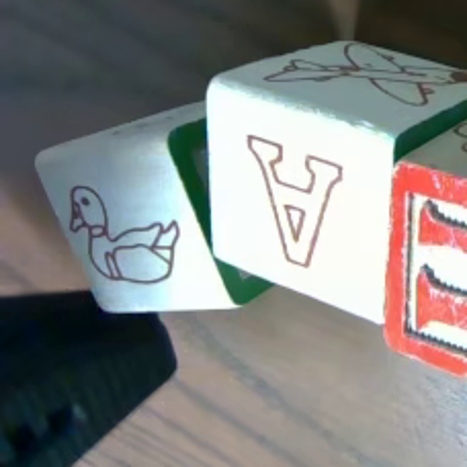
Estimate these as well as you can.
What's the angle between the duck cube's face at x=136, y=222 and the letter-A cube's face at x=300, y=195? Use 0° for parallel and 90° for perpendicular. 3°.
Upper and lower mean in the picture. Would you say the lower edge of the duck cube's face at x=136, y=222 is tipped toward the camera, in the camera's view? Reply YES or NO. NO
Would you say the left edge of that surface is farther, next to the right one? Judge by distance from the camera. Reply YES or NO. YES
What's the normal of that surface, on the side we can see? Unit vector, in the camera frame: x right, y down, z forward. (-0.67, 0.42, -0.62)
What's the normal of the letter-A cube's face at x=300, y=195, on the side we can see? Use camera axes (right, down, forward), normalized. (-0.70, 0.37, -0.61)
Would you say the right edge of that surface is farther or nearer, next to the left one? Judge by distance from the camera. Nearer.
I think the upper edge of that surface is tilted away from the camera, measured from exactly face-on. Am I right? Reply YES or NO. NO
